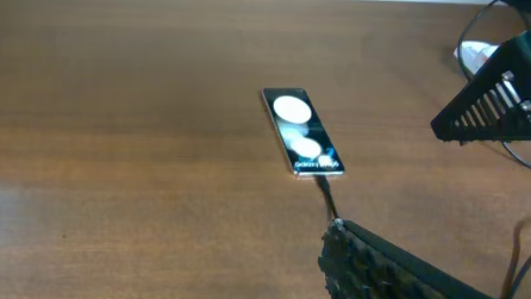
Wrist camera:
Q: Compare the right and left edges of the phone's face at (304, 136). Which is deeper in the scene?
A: the right edge
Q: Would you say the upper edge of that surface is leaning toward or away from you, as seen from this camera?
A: away from me
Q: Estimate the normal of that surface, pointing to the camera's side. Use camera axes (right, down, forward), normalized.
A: x=0.27, y=-0.63, z=-0.73
